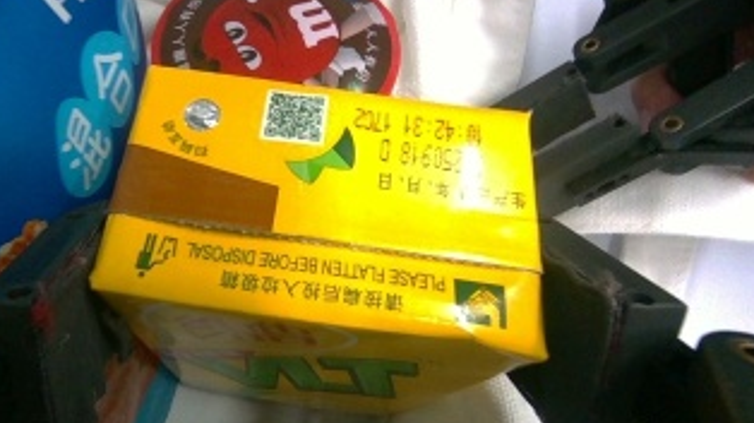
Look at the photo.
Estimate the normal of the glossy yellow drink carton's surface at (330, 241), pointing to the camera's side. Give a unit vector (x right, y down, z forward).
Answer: [0.21, -0.35, -0.91]
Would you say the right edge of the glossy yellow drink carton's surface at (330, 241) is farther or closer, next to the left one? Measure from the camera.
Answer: Farther
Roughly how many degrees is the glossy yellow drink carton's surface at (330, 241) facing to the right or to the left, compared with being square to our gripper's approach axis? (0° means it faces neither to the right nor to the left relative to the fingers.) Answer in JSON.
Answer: {"direction": "none", "degrees": 0}
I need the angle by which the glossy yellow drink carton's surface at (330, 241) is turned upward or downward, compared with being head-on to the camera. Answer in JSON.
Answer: {"direction": "up", "degrees": 17}
